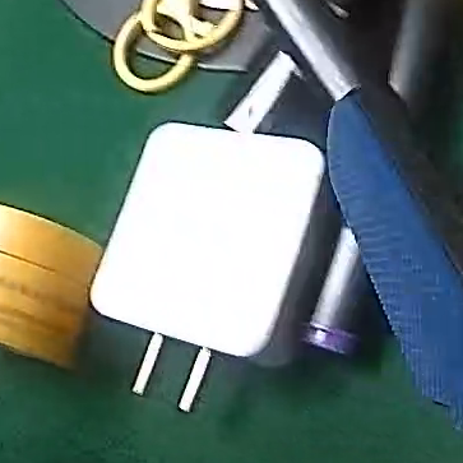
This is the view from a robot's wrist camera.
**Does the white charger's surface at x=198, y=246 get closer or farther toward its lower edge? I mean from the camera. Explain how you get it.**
Normal (right, down, forward): x=-0.58, y=-0.29, z=-0.76
Result: closer

